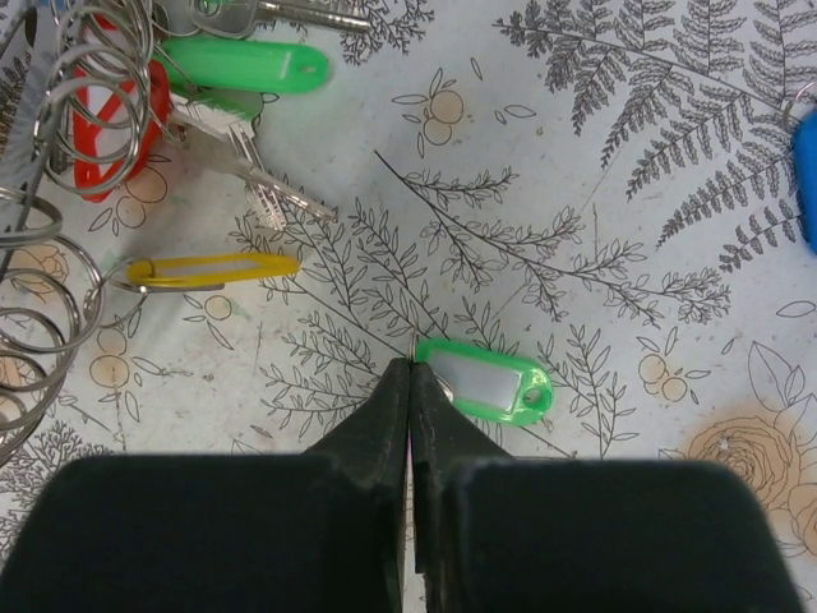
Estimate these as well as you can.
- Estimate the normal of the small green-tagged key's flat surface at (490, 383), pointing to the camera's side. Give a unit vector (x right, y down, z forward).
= x=-0.02, y=0.13, z=-0.99
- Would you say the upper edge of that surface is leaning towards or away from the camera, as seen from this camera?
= Towards
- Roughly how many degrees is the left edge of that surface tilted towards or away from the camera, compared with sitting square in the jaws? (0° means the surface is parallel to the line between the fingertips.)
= 0°
